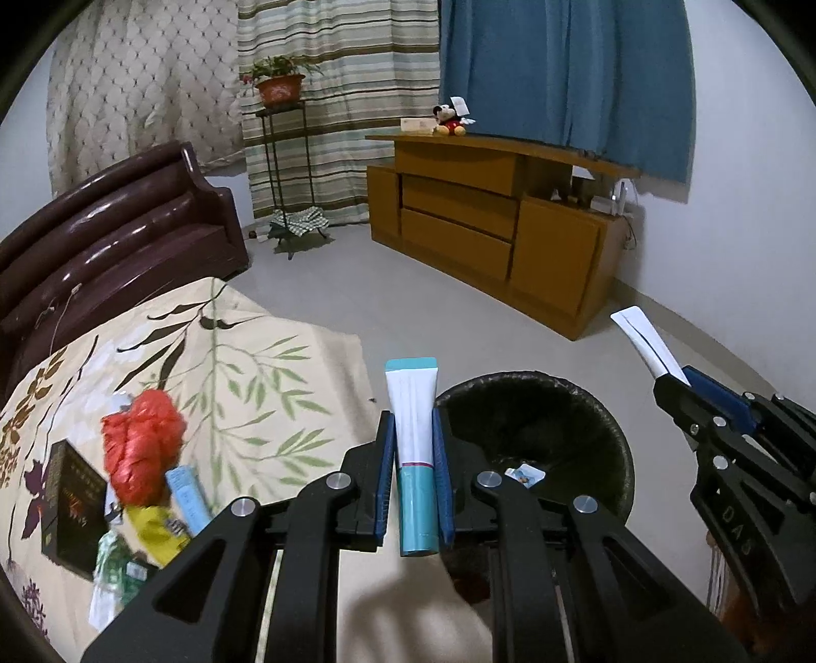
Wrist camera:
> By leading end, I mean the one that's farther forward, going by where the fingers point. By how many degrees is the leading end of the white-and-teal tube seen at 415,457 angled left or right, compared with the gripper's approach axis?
1° left
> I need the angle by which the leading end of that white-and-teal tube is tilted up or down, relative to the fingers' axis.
26° up
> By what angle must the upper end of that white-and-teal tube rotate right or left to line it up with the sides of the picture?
turn it 2° right
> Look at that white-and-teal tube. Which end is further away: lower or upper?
upper
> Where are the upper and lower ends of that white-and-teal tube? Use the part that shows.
412,358 and 419,555
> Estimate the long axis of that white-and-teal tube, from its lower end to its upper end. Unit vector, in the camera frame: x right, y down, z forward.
[-0.02, -0.63, 0.77]
